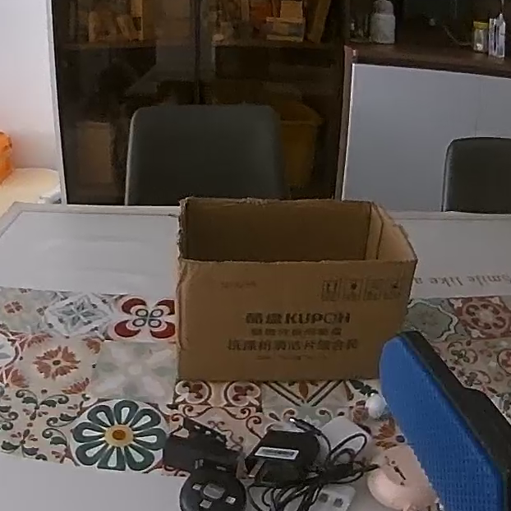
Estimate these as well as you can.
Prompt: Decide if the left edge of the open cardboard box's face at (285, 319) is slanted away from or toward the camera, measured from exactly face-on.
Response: toward the camera

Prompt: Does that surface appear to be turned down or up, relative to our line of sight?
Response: down

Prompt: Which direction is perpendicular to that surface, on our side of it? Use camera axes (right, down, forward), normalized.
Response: x=0.08, y=0.49, z=-0.87

